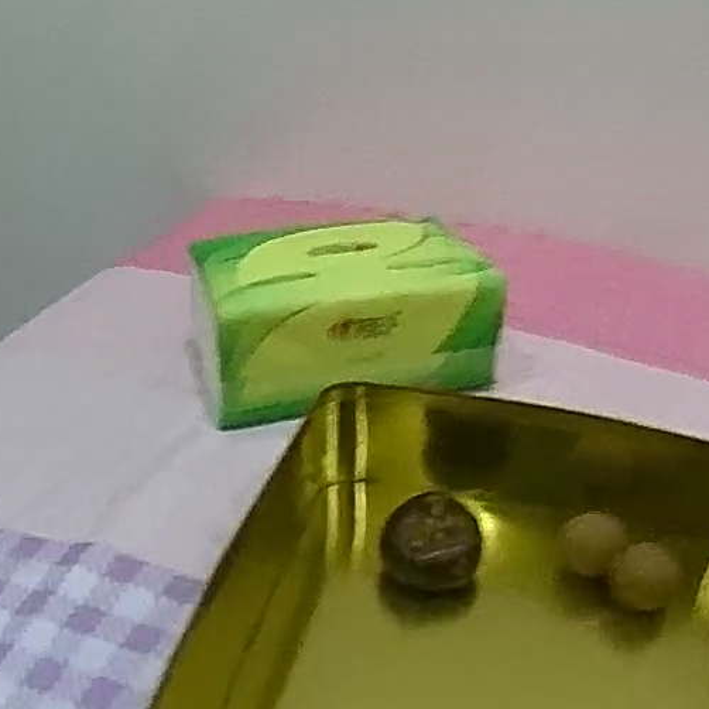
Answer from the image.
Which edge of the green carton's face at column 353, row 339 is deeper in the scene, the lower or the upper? Lower.
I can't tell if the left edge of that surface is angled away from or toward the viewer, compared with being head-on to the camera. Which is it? Toward.
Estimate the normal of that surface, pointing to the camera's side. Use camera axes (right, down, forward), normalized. (0.28, 0.39, -0.87)
